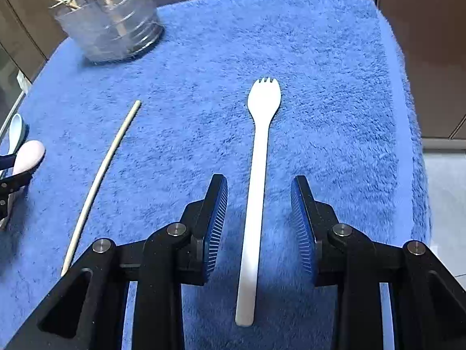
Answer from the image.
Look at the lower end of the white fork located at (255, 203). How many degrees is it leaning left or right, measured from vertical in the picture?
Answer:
Left by 5°.
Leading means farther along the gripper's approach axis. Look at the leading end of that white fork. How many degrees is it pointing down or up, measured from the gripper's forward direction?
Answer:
Up by 40°.
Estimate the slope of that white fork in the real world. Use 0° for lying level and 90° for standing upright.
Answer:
1°.
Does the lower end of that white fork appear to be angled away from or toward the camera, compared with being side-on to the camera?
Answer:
Toward the camera.
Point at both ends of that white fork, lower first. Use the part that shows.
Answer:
(244, 326) and (265, 77)
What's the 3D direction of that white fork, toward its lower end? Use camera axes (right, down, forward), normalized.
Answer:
x=-0.12, y=0.92, z=-0.37
